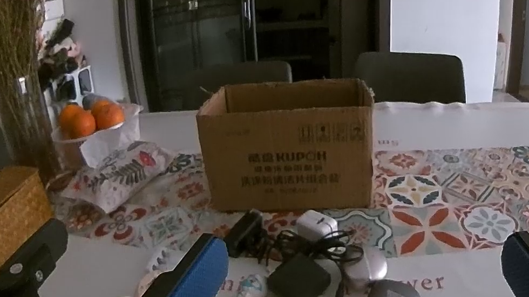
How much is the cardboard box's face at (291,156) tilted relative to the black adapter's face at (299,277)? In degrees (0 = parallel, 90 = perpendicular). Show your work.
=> Normal (right, down, forward): (-0.15, 0.45, -0.88)
Other normal: (-0.03, -0.74, -0.67)
Result: 75°
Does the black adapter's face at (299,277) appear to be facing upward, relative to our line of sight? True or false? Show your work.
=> Normal (right, down, forward): (-0.03, -0.74, -0.67)
Result: true
